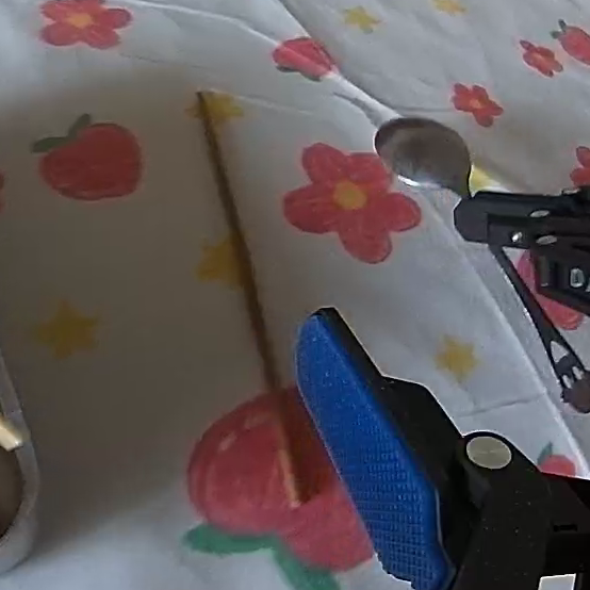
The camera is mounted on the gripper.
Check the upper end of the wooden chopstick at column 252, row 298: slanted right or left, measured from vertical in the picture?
left
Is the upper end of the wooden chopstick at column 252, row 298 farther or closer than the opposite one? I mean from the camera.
farther
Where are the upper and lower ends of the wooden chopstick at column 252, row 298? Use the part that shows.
column 197, row 92 and column 298, row 505
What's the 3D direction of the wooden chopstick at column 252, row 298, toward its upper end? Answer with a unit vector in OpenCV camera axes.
(-0.26, -0.87, 0.43)
